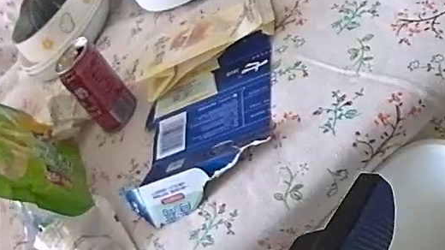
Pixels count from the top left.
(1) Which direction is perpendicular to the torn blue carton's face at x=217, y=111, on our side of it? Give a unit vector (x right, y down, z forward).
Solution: x=-0.46, y=-0.63, z=-0.62
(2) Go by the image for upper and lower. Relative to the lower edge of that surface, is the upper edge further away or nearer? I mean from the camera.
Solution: Further away.
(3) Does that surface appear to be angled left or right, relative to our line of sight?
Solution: Left.
